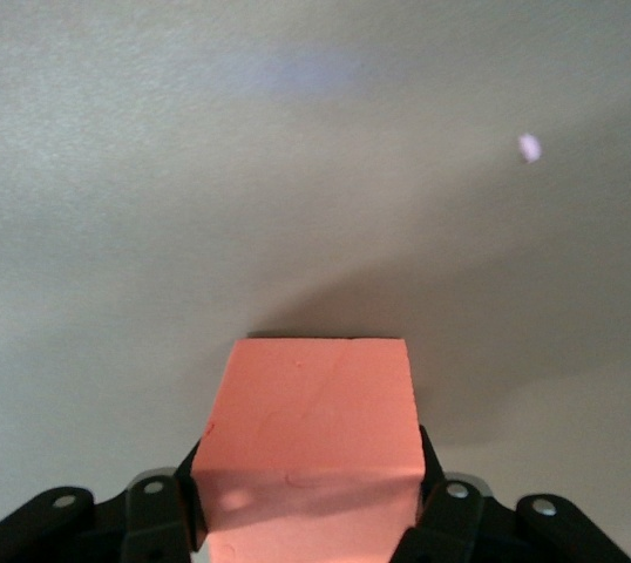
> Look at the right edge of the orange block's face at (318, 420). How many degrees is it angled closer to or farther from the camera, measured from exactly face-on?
3° closer
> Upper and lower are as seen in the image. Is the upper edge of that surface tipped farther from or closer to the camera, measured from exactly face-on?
farther
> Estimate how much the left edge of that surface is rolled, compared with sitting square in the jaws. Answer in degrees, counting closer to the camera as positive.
1
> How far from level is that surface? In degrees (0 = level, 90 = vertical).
89°
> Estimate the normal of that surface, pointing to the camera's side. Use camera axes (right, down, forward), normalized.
[-0.03, -0.88, -0.47]
